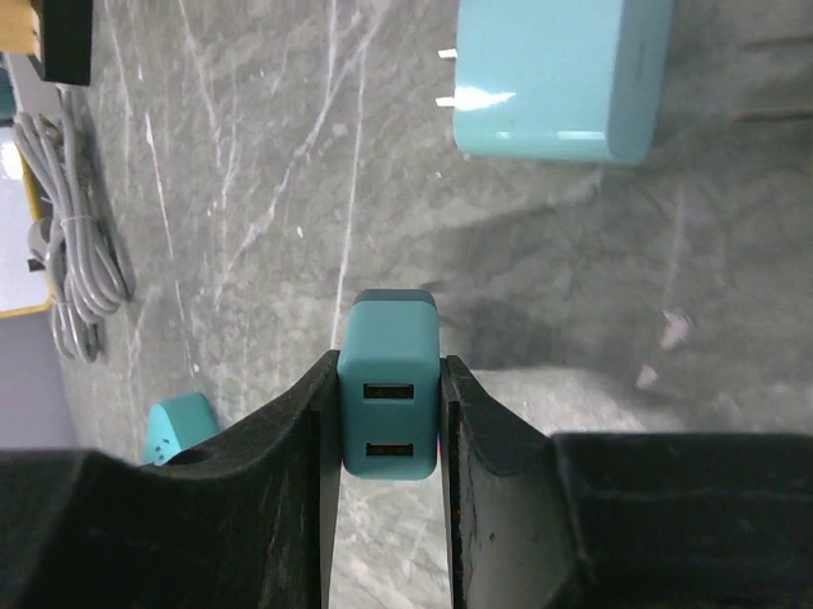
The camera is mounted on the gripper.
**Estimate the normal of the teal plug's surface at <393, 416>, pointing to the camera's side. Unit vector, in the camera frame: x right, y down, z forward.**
(-0.02, 0.34, -0.94)

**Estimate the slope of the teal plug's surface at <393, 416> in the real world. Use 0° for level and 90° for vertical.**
43°

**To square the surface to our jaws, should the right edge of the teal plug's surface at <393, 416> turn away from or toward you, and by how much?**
0°

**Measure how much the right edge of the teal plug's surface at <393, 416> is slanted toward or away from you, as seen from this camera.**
3° toward

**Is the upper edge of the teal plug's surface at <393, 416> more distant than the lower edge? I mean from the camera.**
No

